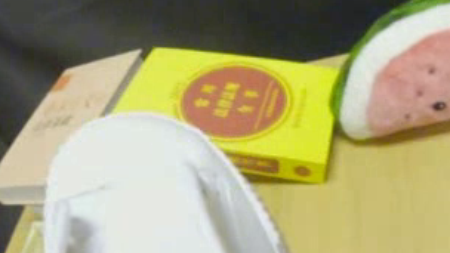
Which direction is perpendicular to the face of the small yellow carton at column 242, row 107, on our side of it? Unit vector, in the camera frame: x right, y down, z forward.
x=-0.07, y=-0.66, z=-0.74
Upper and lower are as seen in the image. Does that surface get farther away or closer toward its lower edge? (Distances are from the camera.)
closer
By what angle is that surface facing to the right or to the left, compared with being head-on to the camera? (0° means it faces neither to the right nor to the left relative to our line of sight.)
left by 3 degrees
